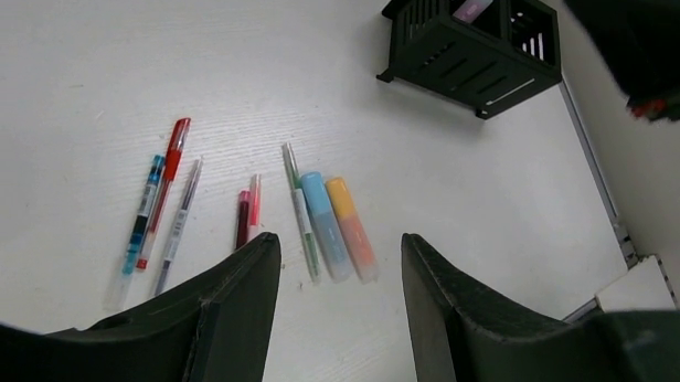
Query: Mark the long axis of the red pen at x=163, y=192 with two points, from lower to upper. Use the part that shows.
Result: x=141, y=270 and x=185, y=117
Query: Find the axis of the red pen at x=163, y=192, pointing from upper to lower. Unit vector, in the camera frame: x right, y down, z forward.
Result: x=-0.16, y=0.94, z=-0.29
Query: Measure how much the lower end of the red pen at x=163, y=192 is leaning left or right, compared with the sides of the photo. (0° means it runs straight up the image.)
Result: Left by 16°
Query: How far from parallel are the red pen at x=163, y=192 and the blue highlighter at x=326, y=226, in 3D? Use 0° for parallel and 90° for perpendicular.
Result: 33°
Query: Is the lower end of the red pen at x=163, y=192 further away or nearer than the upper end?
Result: Nearer
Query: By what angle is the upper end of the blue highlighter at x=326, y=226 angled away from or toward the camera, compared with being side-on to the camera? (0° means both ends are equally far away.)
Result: Toward the camera by 6°
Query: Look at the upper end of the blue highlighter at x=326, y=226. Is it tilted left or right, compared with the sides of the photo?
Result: Left
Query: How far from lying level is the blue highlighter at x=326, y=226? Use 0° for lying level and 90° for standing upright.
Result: 7°
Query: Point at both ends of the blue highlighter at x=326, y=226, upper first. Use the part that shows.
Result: x=309, y=172 and x=344, y=280
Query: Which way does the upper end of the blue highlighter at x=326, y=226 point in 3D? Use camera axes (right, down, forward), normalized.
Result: x=-0.31, y=-0.95, z=-0.04
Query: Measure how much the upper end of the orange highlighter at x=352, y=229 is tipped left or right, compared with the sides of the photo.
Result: Left by 22°
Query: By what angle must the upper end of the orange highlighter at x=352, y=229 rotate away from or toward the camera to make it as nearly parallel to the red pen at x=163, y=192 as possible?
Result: Turn it away from the camera by 21°
